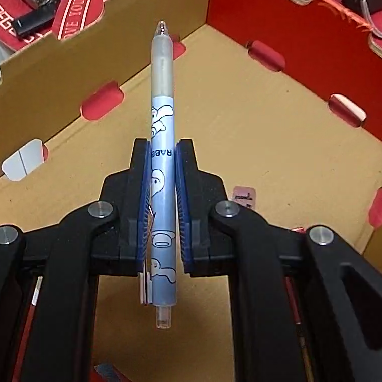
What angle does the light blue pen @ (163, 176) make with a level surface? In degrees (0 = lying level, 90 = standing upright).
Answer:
3 degrees
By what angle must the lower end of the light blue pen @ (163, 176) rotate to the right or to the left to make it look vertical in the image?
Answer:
0 degrees
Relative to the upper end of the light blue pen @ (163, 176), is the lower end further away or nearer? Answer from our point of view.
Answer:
nearer
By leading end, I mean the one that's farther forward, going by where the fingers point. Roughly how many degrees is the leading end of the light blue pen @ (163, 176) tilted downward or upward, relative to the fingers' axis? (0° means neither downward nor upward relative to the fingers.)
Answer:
up by 37 degrees
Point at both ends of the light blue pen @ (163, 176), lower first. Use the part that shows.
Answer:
(164, 328) and (162, 21)
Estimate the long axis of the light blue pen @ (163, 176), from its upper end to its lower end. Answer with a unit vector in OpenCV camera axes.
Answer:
[0.05, 0.96, -0.27]
